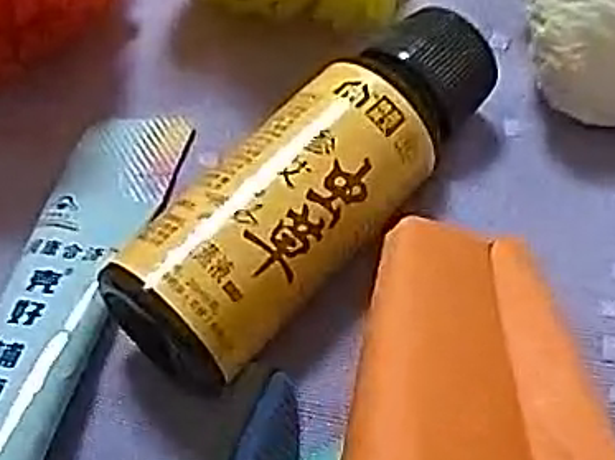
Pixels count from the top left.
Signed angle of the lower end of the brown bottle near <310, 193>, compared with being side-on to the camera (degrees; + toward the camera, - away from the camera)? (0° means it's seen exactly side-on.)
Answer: 25
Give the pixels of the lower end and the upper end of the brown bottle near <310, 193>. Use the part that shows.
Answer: <149, 360> and <475, 28>
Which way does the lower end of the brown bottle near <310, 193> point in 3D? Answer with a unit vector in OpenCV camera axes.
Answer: (-0.64, 0.67, -0.38)
